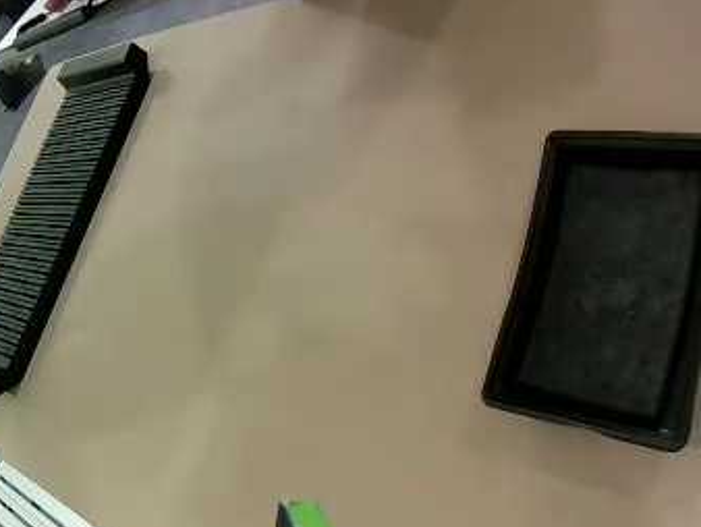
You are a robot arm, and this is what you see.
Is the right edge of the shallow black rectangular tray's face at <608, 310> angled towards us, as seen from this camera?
yes
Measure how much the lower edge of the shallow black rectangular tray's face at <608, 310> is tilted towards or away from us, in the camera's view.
23 deg towards us
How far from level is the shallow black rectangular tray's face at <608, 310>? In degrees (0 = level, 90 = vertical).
1 deg
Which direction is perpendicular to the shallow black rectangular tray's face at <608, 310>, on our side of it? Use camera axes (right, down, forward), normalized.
(-0.53, -0.42, -0.74)
